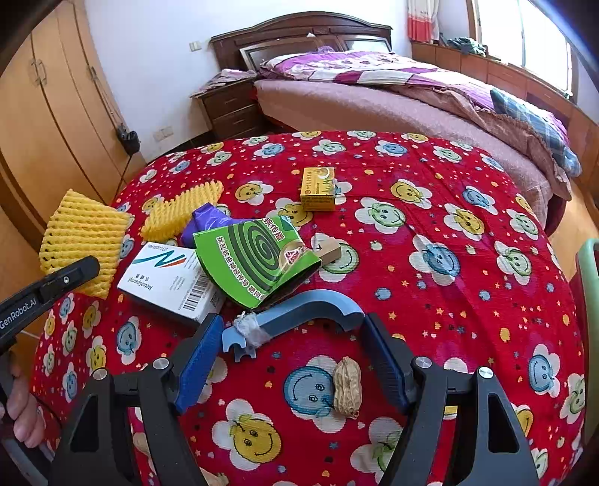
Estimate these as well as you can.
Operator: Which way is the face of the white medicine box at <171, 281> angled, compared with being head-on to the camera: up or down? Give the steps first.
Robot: Normal (right, down, forward): [-0.10, -0.67, -0.73]
Result: up
